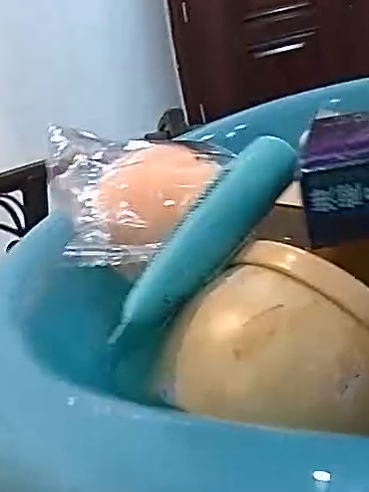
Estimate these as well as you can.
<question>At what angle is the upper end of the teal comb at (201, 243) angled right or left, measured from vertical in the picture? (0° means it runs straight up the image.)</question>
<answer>right by 39°</answer>
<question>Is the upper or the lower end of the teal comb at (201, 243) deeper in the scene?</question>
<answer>upper</answer>
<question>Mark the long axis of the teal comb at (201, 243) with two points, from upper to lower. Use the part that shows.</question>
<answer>(292, 143) and (121, 352)</answer>
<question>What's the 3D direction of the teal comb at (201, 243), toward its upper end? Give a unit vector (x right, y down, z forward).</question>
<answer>[0.56, -0.70, 0.45]</answer>
